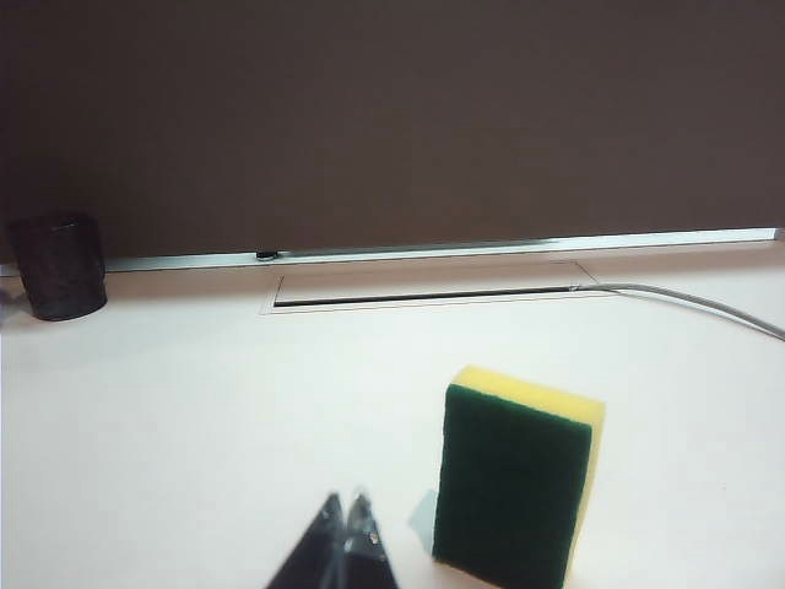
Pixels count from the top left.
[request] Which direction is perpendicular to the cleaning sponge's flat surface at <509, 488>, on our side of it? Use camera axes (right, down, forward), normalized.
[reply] x=-0.48, y=0.25, z=-0.84
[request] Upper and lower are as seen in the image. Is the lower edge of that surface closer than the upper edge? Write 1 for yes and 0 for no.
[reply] 0
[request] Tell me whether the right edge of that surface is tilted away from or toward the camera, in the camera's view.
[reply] Toward.
